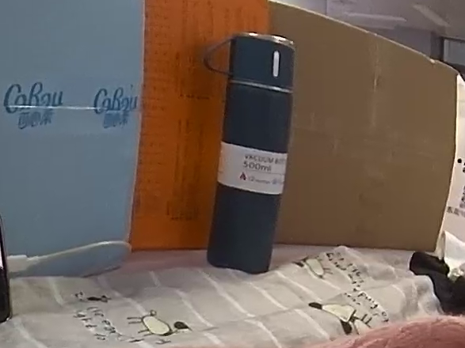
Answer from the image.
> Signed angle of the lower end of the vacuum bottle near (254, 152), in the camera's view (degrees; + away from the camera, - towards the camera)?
3
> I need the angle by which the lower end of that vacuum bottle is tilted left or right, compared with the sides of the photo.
Left by 6°.
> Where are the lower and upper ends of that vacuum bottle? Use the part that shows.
(238, 271) and (263, 34)
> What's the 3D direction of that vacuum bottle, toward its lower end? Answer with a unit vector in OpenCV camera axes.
[-0.14, 0.99, 0.10]
